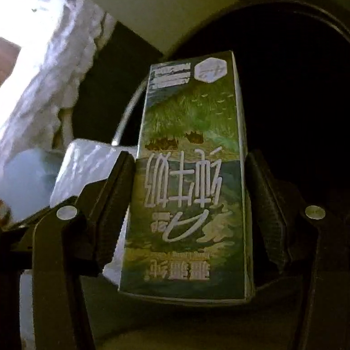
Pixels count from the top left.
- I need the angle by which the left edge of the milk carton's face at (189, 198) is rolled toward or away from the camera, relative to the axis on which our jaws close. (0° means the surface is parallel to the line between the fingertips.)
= 16° away
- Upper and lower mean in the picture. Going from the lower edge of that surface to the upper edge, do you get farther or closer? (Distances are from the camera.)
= farther
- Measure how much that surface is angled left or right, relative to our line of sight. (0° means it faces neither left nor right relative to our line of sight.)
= 16° left
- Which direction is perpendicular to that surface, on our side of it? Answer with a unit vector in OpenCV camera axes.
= x=-0.31, y=-0.37, z=-0.88
